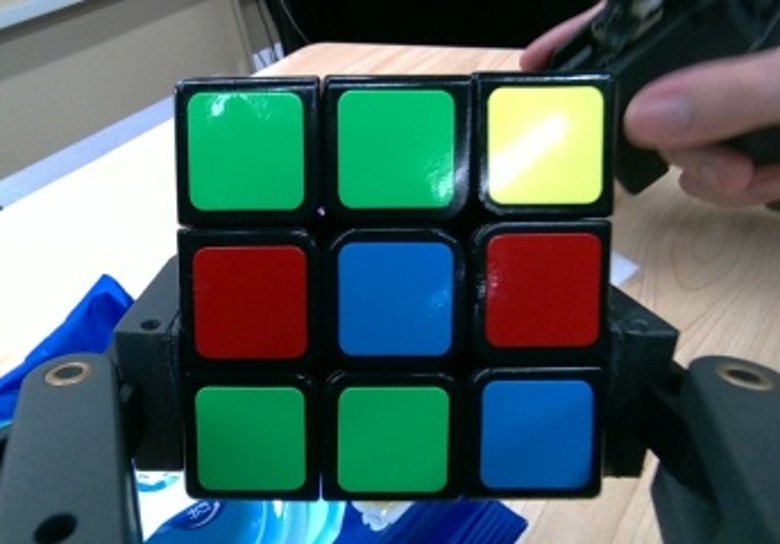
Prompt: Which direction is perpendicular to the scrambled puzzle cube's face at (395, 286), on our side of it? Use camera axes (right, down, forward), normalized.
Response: (0.11, 0.10, -0.99)

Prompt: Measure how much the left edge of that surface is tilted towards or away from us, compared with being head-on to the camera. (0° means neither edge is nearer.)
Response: Towards us by 7 degrees.

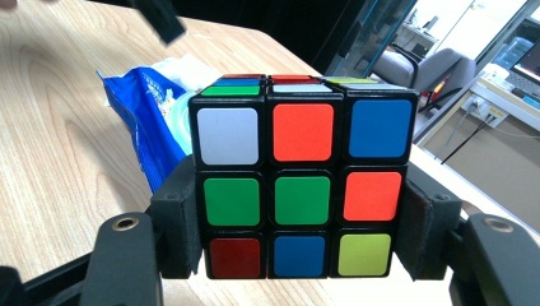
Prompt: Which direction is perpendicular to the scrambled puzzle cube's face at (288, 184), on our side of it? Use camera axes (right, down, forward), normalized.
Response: (0.01, 0.29, -0.96)

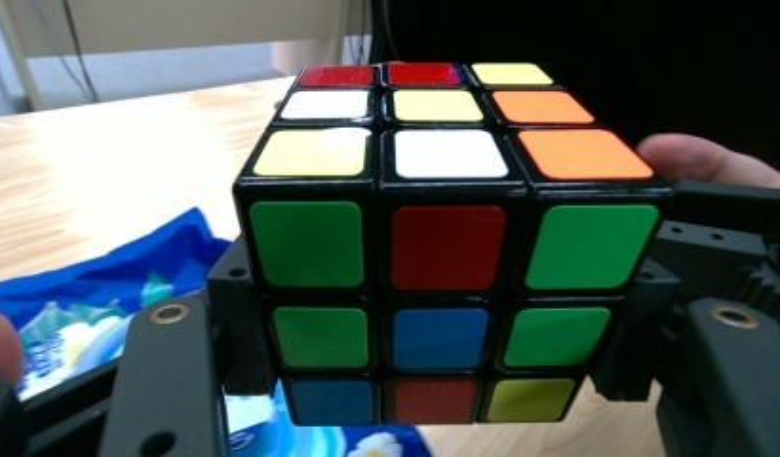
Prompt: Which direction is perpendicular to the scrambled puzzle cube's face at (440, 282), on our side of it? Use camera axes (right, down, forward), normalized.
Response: (-0.03, 0.53, -0.85)

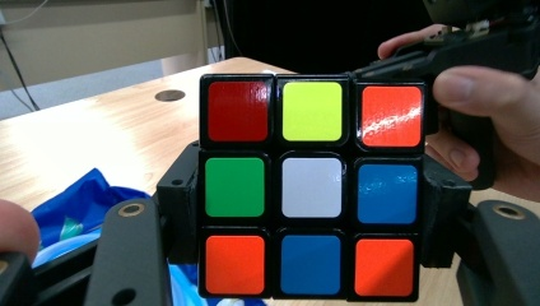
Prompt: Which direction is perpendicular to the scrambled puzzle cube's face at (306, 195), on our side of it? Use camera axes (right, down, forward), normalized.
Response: (-0.02, -0.01, -1.00)

